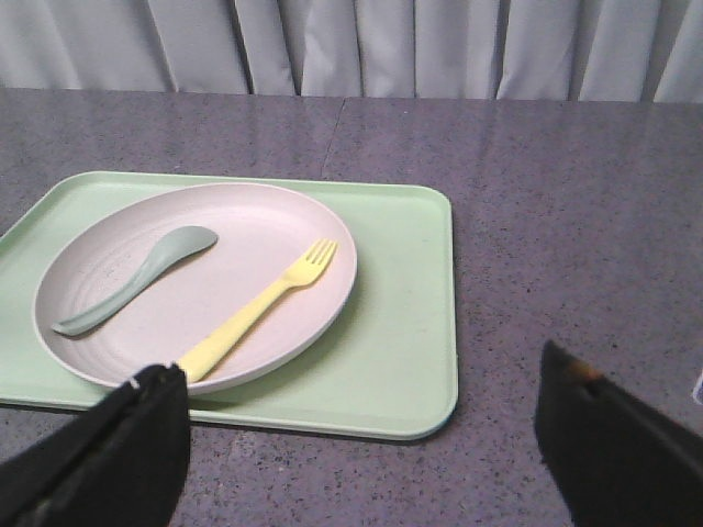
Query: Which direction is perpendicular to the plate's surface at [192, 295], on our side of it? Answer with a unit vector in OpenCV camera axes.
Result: x=0.02, y=-0.74, z=-0.67
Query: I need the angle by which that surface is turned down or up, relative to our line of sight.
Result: 46° up
